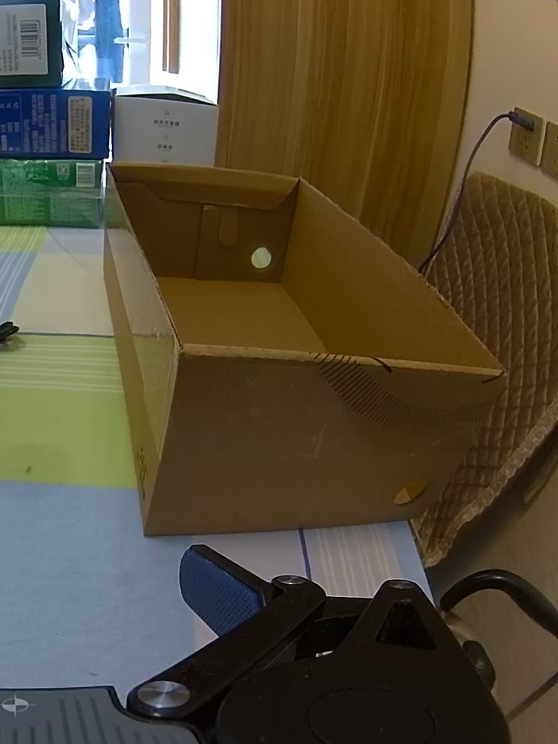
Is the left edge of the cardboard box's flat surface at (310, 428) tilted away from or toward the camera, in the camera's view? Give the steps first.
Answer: Normal (right, down, forward): (0.32, 0.60, -0.73)
Result: Toward
